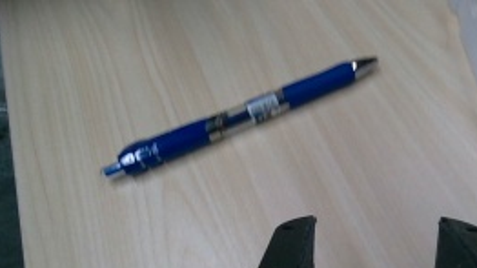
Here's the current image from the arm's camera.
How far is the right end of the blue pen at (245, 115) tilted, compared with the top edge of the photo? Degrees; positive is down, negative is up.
-22
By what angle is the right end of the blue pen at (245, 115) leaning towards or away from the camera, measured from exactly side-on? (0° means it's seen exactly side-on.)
3° away
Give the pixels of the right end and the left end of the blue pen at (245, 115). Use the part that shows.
(378, 62) and (103, 172)
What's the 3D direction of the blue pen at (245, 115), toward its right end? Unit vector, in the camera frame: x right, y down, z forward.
(0.92, -0.39, 0.01)
